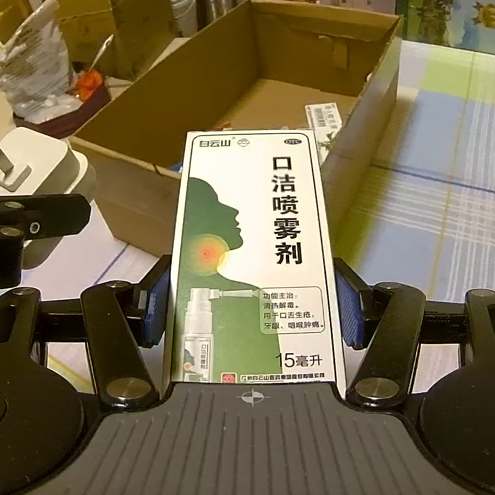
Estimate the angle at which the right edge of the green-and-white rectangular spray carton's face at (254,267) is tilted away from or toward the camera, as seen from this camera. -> 1 degree toward the camera
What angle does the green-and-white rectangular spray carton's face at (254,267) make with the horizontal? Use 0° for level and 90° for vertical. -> 8 degrees
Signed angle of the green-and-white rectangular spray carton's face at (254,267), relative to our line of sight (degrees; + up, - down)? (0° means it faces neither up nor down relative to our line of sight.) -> 29
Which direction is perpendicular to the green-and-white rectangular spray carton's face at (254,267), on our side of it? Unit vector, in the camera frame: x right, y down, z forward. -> x=-0.03, y=-0.52, z=-0.85
